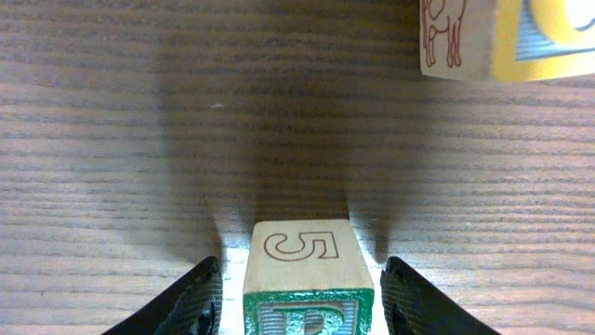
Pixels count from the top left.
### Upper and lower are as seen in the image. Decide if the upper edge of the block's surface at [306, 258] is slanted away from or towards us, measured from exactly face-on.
Away

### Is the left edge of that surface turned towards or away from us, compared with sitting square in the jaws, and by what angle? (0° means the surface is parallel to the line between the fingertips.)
1 degree away

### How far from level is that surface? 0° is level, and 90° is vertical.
88 degrees

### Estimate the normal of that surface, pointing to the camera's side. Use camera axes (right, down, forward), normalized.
(-0.02, -0.93, -0.37)

